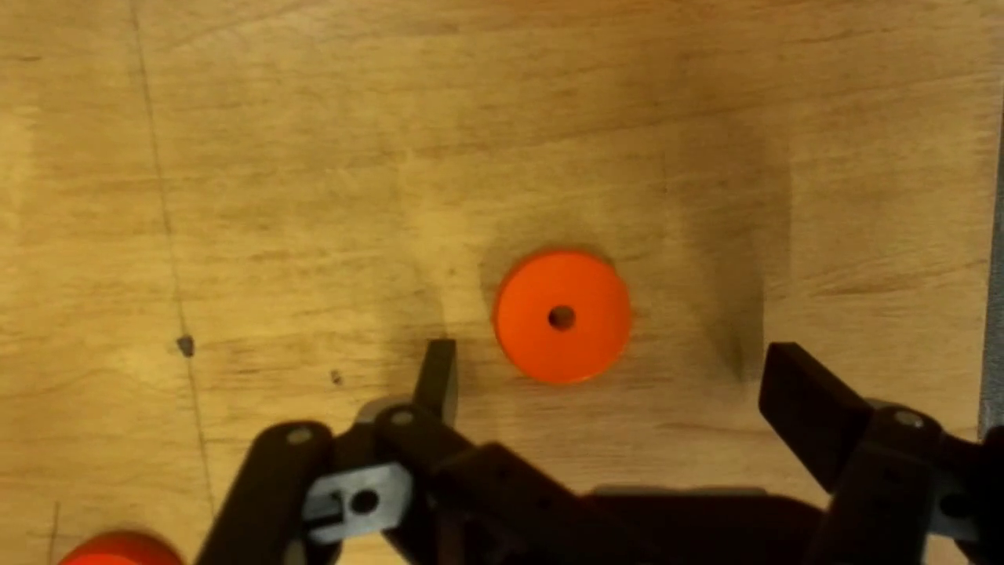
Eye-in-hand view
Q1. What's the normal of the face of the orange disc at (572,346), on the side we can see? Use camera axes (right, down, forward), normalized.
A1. x=0.02, y=0.15, z=-0.99

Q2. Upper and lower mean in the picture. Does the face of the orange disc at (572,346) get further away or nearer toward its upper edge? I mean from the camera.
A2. nearer

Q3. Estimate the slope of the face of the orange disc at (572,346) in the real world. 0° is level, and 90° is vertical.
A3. 0°

